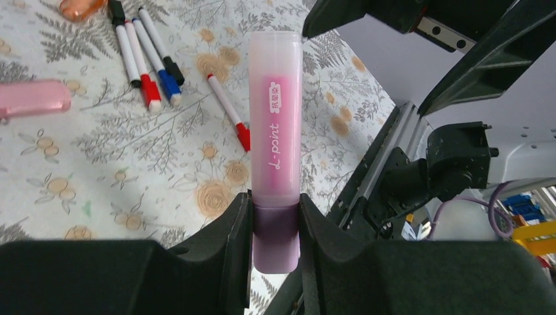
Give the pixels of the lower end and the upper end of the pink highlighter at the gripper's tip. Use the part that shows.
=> (275, 273) and (274, 31)
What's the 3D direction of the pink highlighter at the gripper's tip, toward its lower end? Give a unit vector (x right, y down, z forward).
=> (0.00, 0.97, 0.23)
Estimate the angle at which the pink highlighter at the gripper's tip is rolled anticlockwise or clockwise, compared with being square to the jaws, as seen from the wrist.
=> 0°
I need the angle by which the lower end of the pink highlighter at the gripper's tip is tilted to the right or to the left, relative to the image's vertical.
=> 0°
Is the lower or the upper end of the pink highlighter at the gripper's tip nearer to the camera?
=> The upper end
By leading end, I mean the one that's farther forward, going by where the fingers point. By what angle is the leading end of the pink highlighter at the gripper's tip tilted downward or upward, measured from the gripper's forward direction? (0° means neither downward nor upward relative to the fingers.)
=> Upward by 54°
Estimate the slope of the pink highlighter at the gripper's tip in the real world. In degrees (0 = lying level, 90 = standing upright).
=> 35°
